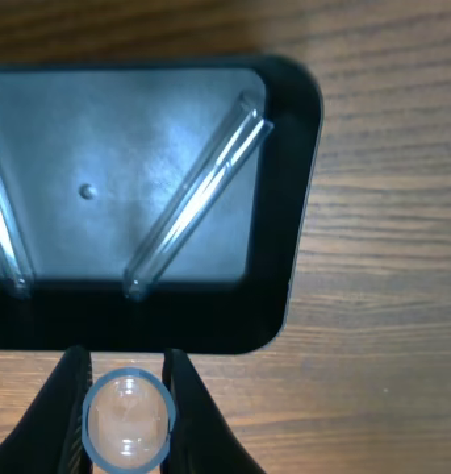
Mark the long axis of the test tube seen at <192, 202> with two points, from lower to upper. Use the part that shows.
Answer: <124, 295> and <266, 102>
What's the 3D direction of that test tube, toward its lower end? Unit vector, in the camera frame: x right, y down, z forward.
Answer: (-0.59, 0.75, 0.30)
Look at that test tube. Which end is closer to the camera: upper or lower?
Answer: the upper end
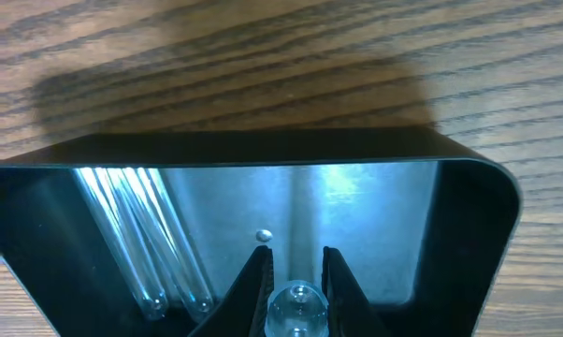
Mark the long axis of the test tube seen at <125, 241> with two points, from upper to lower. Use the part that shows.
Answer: <89, 164> and <160, 318>
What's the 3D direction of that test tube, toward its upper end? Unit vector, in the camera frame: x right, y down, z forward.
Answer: (-0.11, -0.88, -0.46)
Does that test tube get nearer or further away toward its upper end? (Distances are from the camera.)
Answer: nearer
